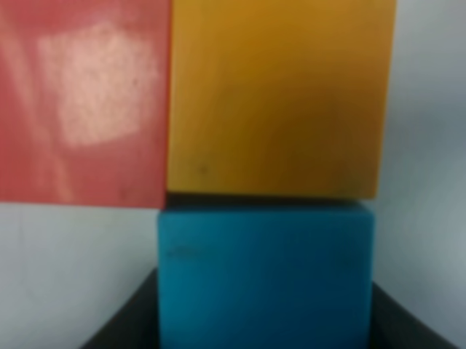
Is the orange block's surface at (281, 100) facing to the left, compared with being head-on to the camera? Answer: No
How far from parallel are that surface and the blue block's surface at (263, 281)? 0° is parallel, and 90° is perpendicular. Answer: 5°
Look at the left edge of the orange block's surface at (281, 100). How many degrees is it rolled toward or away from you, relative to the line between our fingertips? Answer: Toward by 6°
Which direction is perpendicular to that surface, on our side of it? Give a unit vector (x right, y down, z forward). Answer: [0.10, 0.11, -0.99]
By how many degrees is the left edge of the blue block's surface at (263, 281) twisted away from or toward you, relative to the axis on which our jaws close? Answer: Toward by 3°
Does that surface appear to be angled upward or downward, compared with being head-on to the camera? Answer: Down
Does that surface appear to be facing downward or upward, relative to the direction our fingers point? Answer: Up
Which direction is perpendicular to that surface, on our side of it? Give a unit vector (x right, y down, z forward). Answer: [0.05, 0.19, -0.98]
